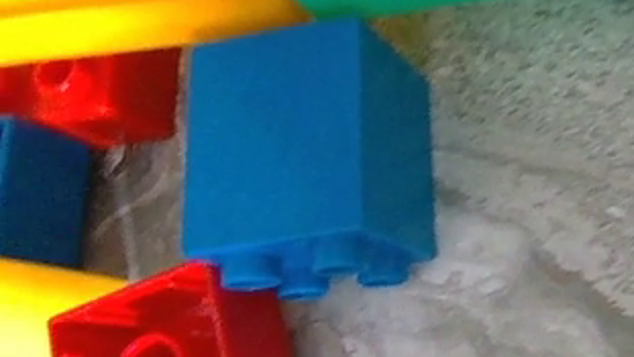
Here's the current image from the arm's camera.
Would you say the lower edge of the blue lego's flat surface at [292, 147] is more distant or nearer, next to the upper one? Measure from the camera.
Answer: nearer
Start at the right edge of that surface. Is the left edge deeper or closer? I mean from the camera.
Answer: deeper
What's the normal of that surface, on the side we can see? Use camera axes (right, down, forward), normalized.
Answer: [-0.48, -0.25, -0.84]
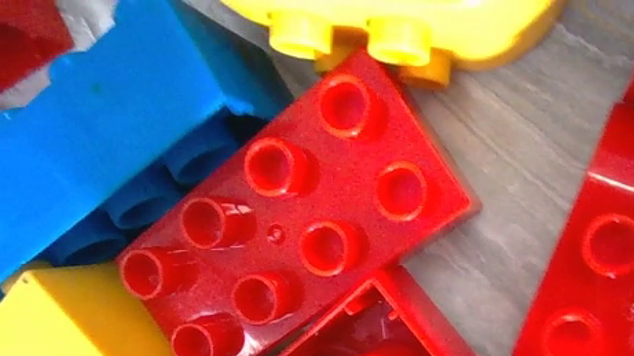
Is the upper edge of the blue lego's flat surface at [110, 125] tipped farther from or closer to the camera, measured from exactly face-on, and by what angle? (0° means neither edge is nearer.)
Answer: farther by 4°
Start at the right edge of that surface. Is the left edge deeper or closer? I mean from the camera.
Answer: deeper
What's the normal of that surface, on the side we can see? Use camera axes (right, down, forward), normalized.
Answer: [-0.37, -0.02, -0.93]
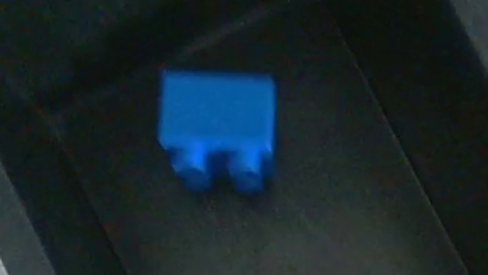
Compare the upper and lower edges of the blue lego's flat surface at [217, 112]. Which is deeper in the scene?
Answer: upper
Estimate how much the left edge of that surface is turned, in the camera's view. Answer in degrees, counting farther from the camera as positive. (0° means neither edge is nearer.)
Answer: 6
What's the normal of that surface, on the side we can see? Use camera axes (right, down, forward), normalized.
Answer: [-0.06, -0.39, -0.92]
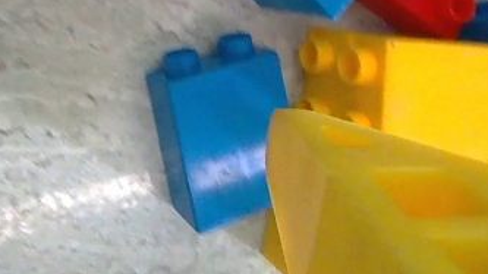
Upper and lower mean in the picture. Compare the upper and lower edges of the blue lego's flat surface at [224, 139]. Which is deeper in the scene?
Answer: lower
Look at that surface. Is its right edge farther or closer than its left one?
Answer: farther
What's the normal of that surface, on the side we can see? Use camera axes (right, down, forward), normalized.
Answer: [0.46, 0.24, -0.86]
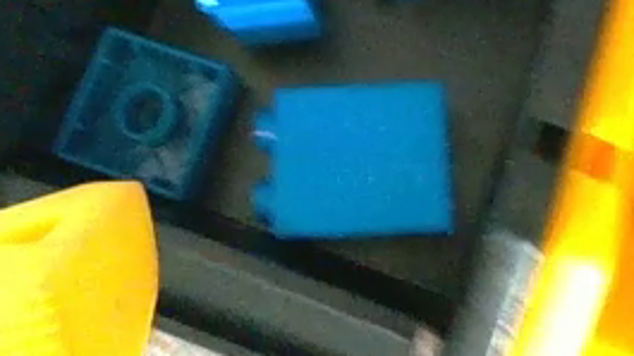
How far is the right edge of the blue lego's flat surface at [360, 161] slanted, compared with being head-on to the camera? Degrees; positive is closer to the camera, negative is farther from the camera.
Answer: 6
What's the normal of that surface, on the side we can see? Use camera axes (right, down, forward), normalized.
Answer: [-0.14, -0.09, -0.99]
